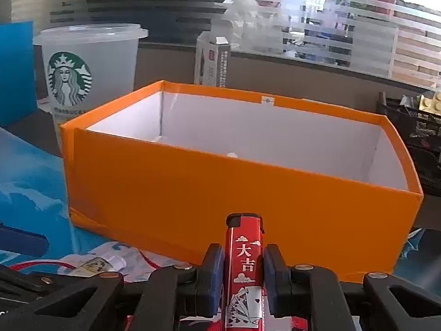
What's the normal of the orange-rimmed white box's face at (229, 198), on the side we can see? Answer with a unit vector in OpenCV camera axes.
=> (-0.32, 0.38, -0.87)
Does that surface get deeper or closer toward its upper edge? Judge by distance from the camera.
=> closer
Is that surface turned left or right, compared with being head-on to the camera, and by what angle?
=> left by 19 degrees
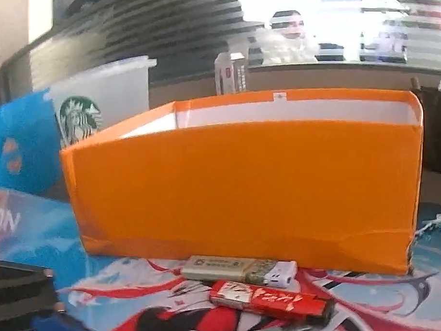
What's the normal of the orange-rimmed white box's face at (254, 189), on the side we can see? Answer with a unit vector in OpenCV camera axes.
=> (-0.43, 0.30, -0.85)
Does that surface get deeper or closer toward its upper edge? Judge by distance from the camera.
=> closer
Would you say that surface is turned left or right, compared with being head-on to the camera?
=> left
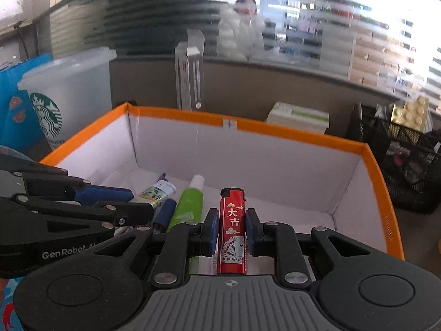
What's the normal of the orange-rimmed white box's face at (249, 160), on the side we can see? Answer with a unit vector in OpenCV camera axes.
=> (-0.34, 0.57, -0.74)
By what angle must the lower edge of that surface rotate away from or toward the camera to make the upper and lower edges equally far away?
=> turn it toward the camera by 35 degrees
